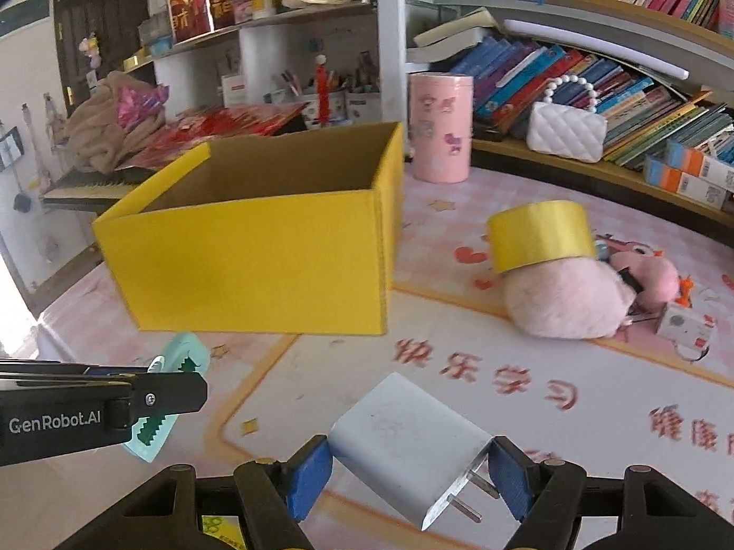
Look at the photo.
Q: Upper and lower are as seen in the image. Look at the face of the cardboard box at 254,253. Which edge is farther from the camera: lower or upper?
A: the lower edge
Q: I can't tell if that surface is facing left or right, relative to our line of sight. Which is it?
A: left
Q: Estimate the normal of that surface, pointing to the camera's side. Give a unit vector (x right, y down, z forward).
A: x=-0.11, y=0.56, z=-0.82
